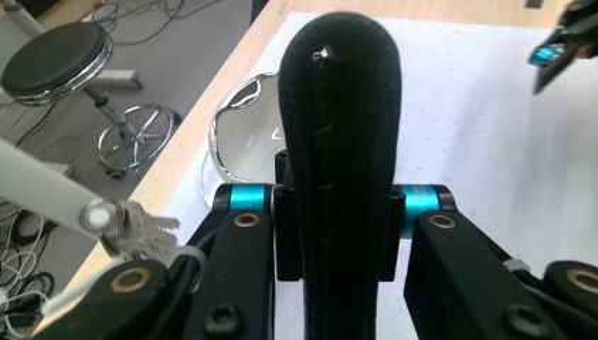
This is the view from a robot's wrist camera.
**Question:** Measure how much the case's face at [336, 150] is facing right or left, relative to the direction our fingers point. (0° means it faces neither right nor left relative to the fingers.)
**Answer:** 4° left

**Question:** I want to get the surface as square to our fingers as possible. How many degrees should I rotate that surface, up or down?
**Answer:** turn it 3° up

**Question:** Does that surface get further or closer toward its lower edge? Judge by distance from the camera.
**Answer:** further

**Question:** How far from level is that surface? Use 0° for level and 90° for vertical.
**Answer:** 52°

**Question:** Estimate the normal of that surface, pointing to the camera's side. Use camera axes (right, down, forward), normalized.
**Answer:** [-0.07, 0.35, -0.93]

